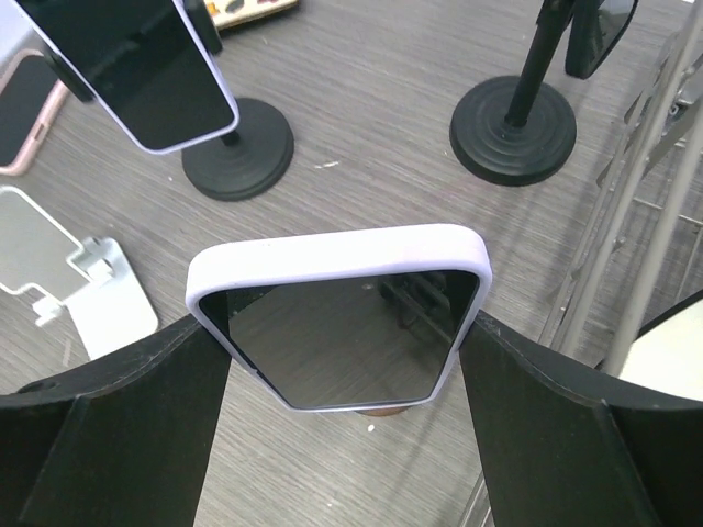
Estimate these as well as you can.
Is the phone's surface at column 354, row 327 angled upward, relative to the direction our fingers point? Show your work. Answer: Normal (right, down, forward): [0.07, 0.86, -0.51]
Fingers: [0.01, -0.77, 0.64]
Result: no
